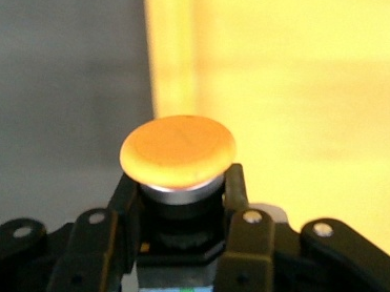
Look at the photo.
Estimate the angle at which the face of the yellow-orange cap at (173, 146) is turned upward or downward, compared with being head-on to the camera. 56 degrees upward
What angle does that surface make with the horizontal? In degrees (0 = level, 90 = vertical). 90 degrees
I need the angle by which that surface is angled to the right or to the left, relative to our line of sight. 2 degrees to the left
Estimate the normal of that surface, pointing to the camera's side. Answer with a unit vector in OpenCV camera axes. [0.00, -0.82, -0.57]
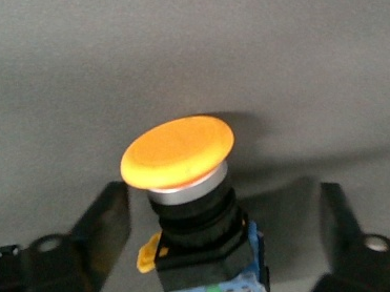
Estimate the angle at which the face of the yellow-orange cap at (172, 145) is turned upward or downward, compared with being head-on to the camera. 54 degrees upward
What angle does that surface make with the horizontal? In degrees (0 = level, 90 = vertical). 79 degrees
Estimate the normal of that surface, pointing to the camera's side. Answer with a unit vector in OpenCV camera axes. [-0.27, -0.78, -0.57]
